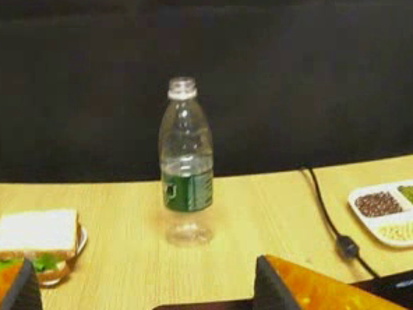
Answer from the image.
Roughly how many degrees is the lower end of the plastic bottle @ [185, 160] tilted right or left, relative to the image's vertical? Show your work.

Ends: lower [188, 242]; upper [180, 77]
Result: 3° right.

